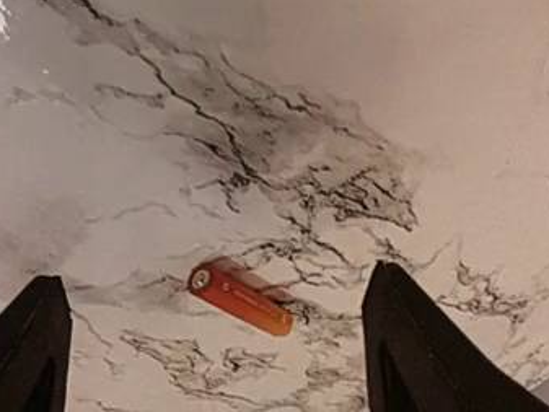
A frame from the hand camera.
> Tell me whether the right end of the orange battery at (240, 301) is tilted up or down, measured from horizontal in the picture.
Down
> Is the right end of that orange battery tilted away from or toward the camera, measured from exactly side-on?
Away
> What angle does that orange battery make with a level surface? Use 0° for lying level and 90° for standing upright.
2 deg
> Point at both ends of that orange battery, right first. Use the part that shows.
(291, 328) and (190, 273)
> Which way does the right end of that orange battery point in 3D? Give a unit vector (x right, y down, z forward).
[0.58, 0.46, 0.67]
